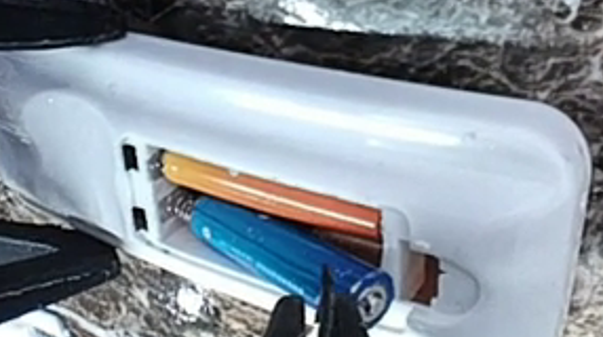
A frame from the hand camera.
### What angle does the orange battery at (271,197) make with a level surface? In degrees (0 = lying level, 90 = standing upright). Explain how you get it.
Ends: left (160,164); right (383,227)
Axis, right to left (right, down, forward): x=-0.86, y=-0.22, z=0.45
Up: x=-0.48, y=0.44, z=-0.75
Result: 1 deg.

